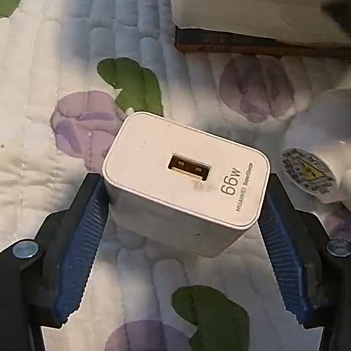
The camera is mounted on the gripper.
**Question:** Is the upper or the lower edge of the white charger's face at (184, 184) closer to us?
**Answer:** the lower edge

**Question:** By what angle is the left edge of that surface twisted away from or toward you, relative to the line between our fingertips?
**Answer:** 4 degrees toward me

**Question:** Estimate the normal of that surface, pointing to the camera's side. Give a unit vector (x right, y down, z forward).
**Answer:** [0.07, -0.34, -0.94]

